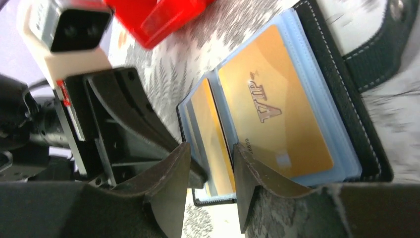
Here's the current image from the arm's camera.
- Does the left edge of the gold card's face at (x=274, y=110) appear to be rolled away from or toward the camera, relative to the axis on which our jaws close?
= Away.
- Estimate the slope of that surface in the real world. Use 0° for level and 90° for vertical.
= 4 degrees.
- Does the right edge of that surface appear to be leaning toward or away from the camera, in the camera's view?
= Toward.
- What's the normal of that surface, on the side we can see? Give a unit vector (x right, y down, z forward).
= [-0.77, -0.03, -0.64]
